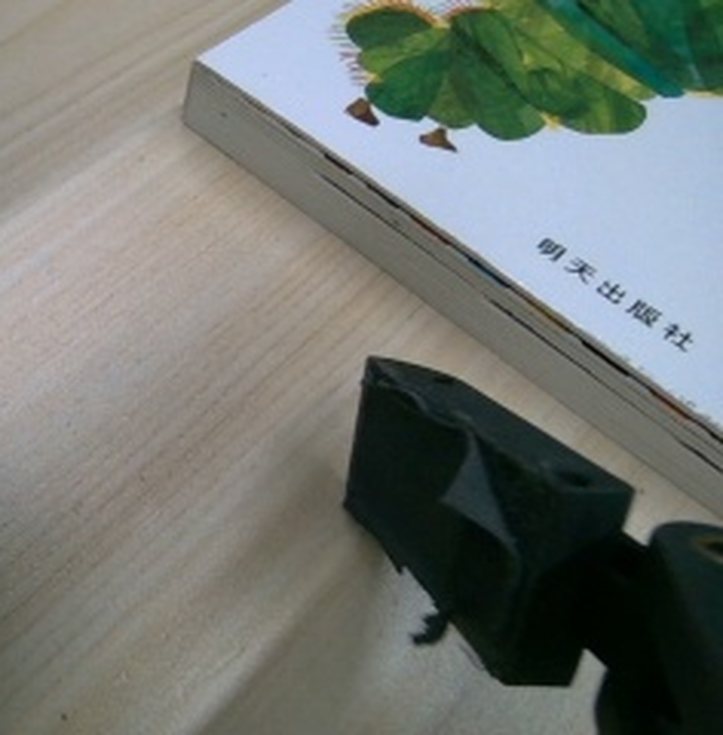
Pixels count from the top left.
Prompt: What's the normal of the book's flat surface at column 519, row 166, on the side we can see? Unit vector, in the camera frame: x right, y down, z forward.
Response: [0.36, -0.47, -0.81]

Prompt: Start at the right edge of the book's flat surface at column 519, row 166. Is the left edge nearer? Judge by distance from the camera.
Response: Yes.

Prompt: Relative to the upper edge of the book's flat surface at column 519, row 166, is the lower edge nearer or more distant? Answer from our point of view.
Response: Nearer.

